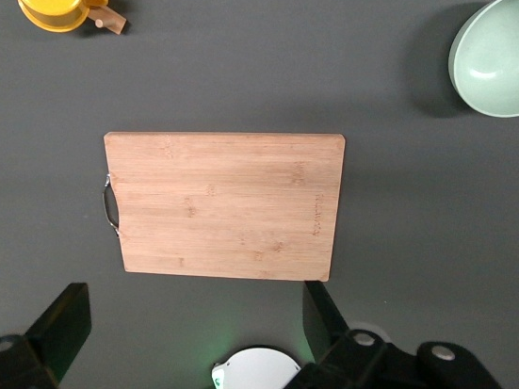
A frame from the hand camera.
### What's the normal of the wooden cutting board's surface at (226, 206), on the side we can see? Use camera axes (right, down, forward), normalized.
[-0.01, 0.45, -0.89]

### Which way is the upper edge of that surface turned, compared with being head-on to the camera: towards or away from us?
Towards.

